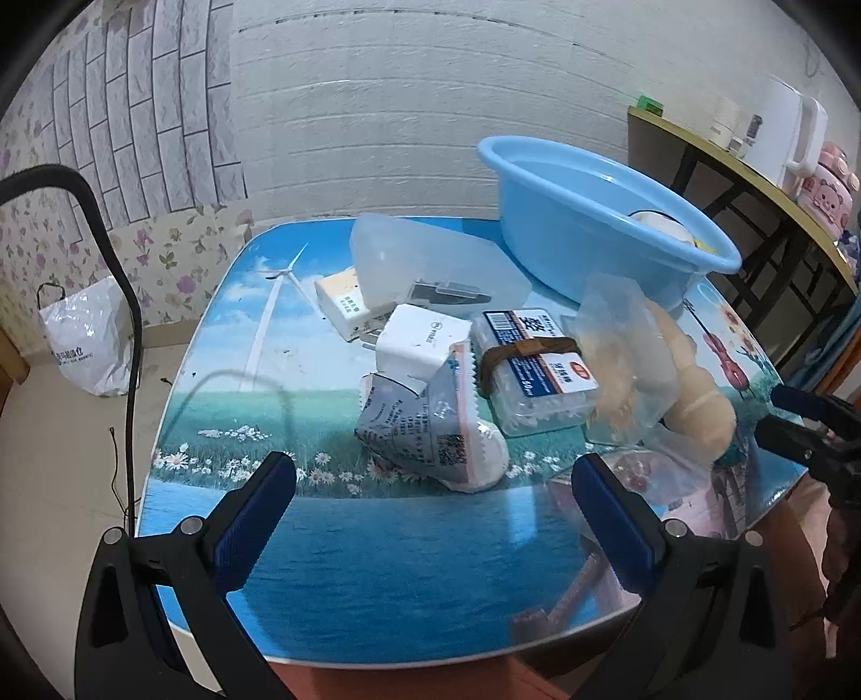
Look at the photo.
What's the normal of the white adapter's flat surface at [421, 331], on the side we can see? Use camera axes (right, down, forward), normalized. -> [0.09, -0.64, -0.76]
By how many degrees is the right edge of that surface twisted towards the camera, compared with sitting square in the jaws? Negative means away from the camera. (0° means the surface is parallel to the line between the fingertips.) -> -4
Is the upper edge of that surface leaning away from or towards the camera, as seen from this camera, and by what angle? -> away by 43 degrees
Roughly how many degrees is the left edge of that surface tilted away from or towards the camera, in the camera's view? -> towards by 5 degrees
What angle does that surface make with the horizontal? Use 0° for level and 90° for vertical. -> 2 degrees
